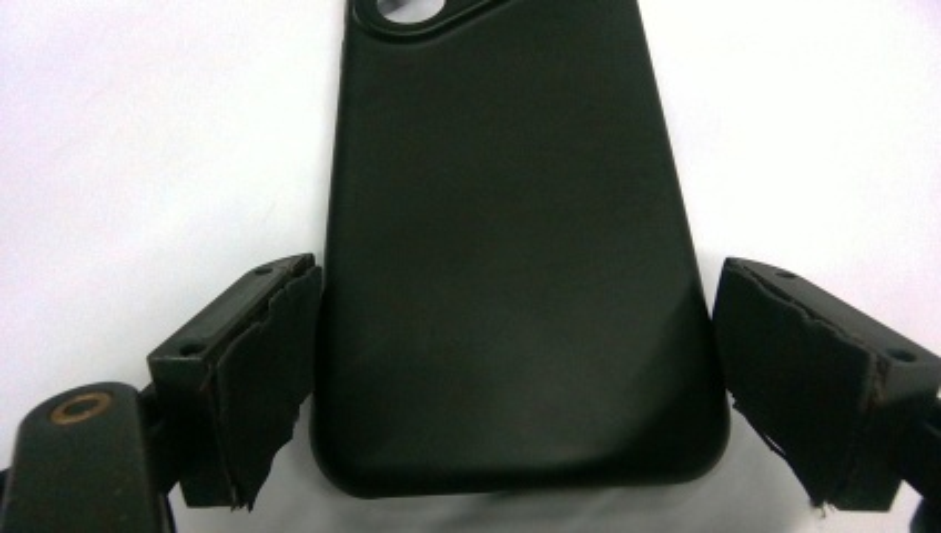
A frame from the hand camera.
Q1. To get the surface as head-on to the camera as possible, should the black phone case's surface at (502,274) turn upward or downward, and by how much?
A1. turn it 19 deg downward

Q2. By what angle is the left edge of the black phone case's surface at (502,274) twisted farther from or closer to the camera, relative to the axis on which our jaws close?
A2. 2 deg farther from the camera

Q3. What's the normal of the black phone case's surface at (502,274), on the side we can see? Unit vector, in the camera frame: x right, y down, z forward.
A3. (-0.03, -0.34, -0.94)

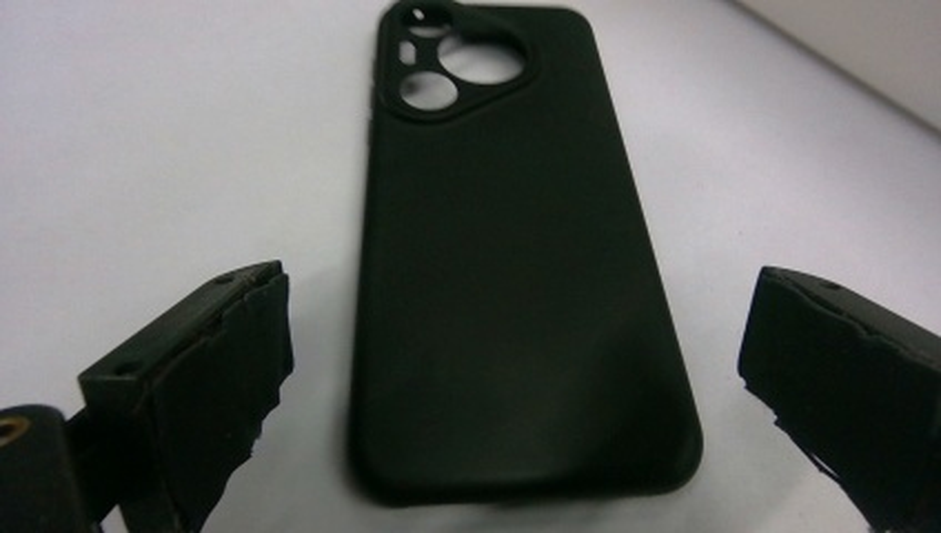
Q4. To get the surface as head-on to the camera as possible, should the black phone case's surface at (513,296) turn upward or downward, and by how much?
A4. turn it 26 deg downward

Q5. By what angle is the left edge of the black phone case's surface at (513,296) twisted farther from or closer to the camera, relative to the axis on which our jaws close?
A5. 3 deg closer to the camera

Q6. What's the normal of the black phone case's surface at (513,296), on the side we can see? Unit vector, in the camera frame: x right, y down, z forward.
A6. (0.06, -0.49, -0.87)

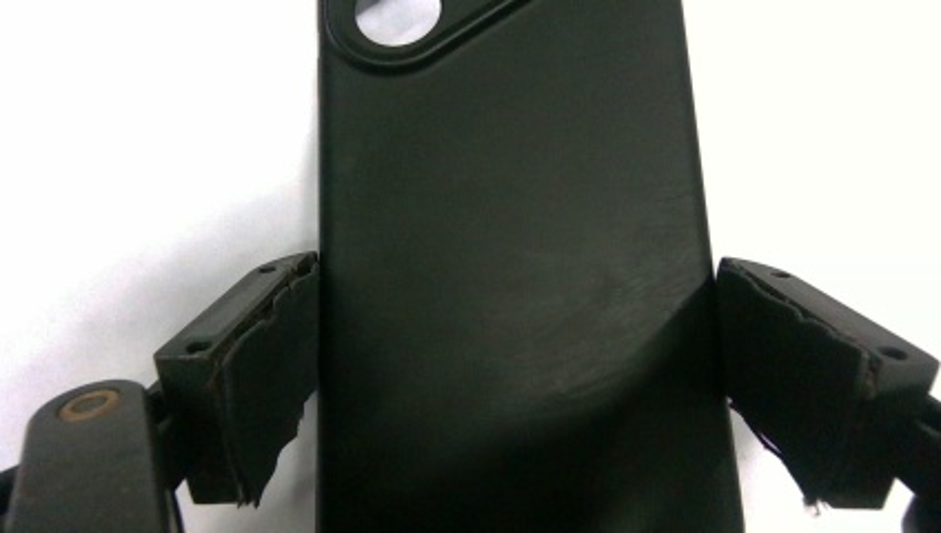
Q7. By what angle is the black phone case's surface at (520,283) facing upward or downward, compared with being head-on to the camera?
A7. 6 deg upward

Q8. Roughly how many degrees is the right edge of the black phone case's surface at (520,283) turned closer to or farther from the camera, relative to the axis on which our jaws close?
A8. 2 deg closer to the camera

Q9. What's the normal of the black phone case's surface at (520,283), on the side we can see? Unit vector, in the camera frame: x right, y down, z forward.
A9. (-0.04, -0.14, -0.99)

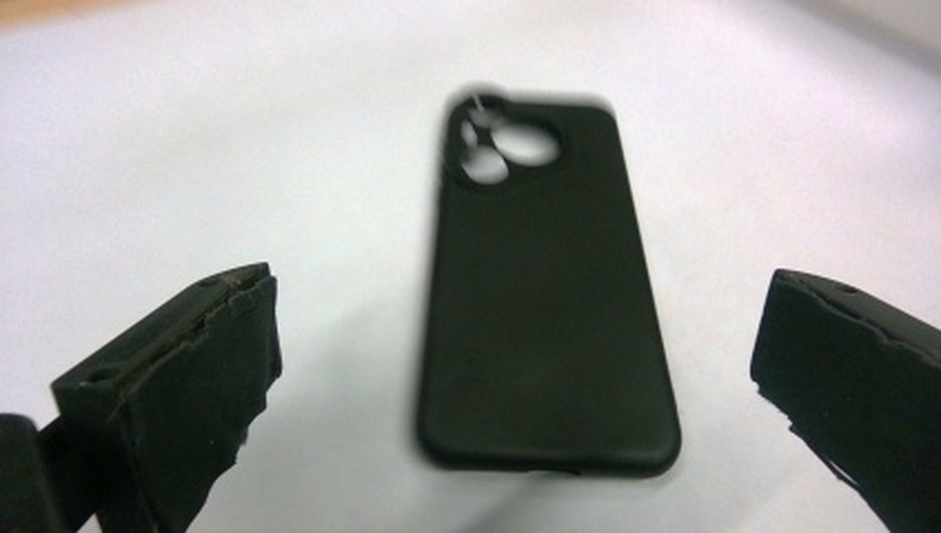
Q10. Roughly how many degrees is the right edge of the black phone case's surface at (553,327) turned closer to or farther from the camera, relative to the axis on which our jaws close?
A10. 2 deg farther from the camera

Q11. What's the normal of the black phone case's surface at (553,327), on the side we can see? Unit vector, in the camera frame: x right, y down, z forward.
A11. (0.03, -0.58, -0.81)

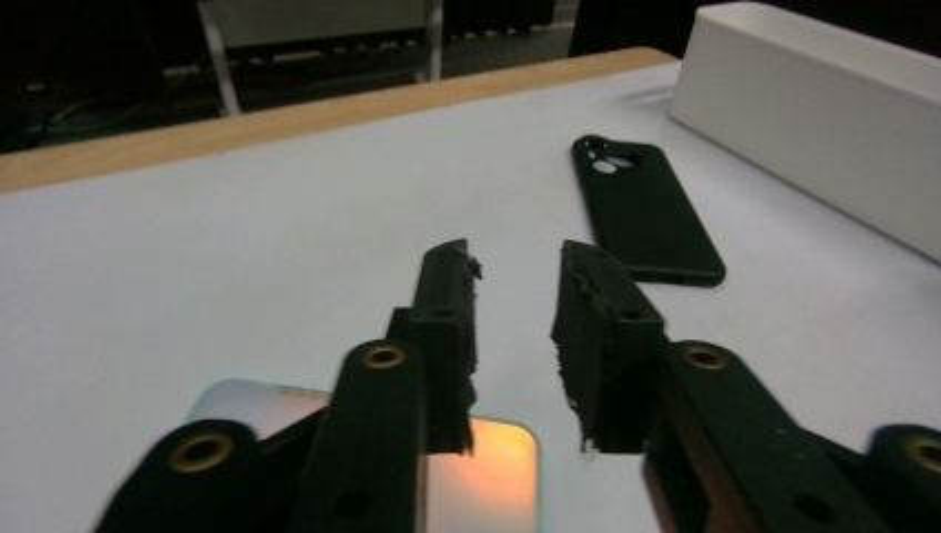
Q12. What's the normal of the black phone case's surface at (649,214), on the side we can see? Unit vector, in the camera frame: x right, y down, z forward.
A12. (0.08, -0.72, -0.69)

